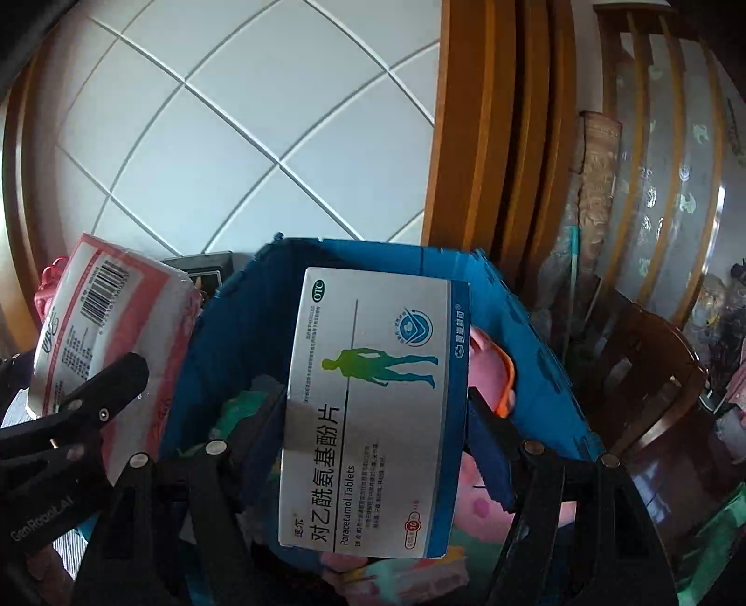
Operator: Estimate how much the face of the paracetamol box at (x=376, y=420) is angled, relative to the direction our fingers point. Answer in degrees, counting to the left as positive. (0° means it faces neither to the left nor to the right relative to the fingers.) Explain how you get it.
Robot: Normal (right, down, forward): x=0.02, y=-0.34, z=-0.94
Fingers: x=0.00, y=-0.21, z=0.98
Result: -1
